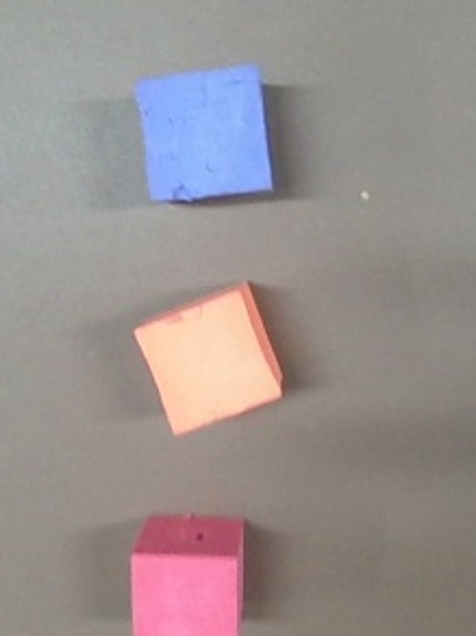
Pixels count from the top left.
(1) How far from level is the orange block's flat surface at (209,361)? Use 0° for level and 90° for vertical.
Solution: 2 degrees.
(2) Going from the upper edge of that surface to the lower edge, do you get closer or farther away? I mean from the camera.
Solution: Farther away.
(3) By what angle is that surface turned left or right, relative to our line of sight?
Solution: 7 degrees left.
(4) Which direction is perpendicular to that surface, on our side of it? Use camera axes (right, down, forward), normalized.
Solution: [-0.09, 0.13, -0.99]
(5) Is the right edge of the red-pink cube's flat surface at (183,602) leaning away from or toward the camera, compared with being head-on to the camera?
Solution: Toward.
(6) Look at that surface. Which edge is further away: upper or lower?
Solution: Lower.
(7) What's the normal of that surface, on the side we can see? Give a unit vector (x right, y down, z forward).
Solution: [-0.17, 0.11, -0.98]
